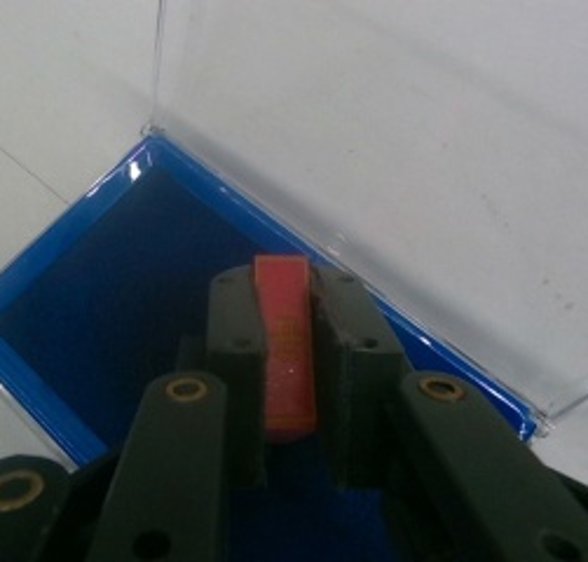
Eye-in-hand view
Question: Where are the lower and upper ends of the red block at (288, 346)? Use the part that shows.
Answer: (294, 441) and (282, 255)

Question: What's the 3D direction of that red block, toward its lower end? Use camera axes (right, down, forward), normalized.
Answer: [0.07, 0.89, -0.45]

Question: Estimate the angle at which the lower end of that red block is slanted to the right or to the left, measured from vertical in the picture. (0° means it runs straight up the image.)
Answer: Right by 4°.

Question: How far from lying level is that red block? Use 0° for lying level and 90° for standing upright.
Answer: 6°.

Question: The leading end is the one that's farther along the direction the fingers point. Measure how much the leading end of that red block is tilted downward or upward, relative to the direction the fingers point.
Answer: Up by 45°.

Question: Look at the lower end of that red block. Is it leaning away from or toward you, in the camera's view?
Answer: Toward.

